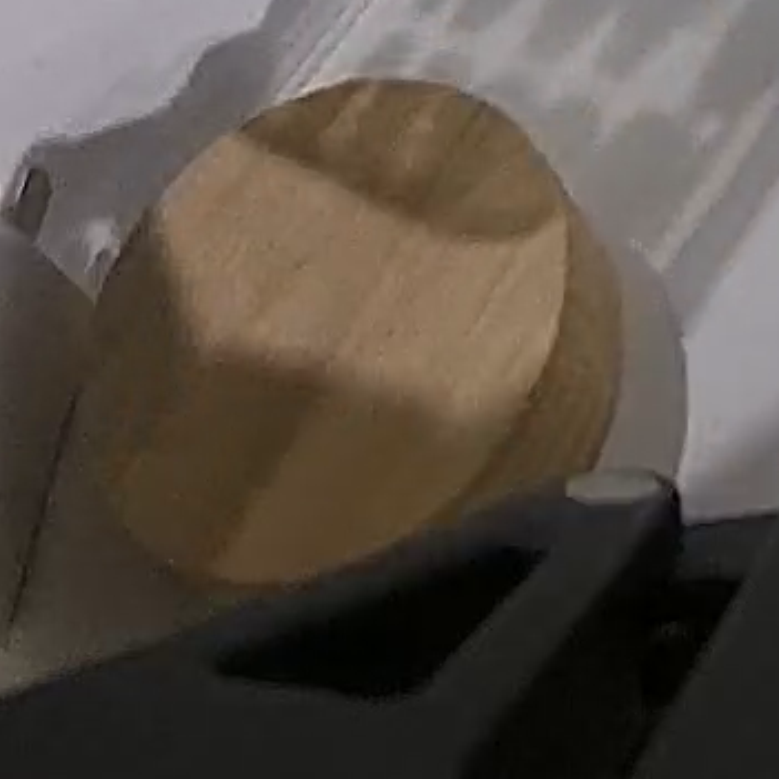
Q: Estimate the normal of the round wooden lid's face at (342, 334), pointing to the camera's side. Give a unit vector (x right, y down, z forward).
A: [-0.45, -0.47, -0.76]
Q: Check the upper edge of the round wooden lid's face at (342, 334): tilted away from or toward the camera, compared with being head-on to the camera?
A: Away from the camera.
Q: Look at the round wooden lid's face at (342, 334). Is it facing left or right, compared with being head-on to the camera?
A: Left.
